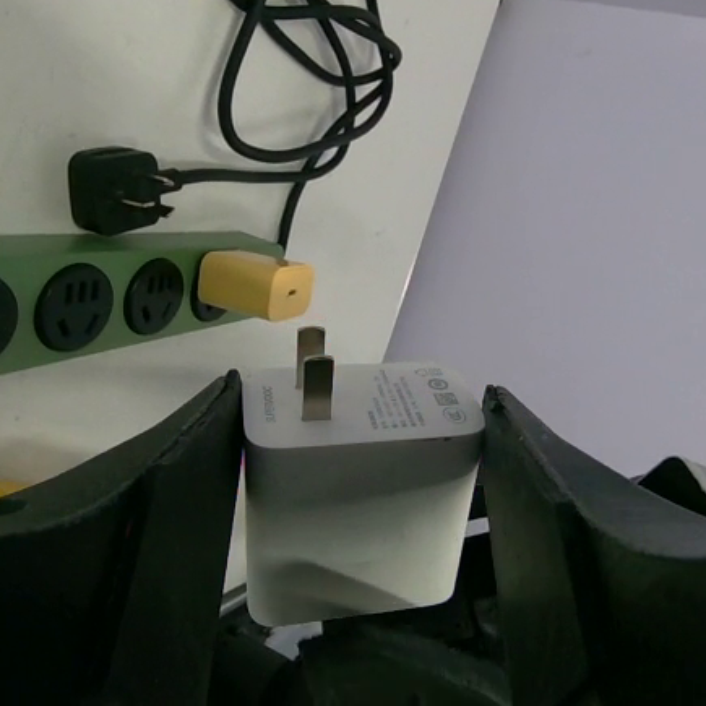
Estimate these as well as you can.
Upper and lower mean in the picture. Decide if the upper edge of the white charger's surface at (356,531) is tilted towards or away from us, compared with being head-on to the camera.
towards us
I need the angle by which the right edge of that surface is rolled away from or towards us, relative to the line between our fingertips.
away from us by 14°
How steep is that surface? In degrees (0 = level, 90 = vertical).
52°
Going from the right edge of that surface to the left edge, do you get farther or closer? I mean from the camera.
closer
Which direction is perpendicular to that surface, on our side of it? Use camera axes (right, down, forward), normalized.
x=0.17, y=0.53, z=-0.83
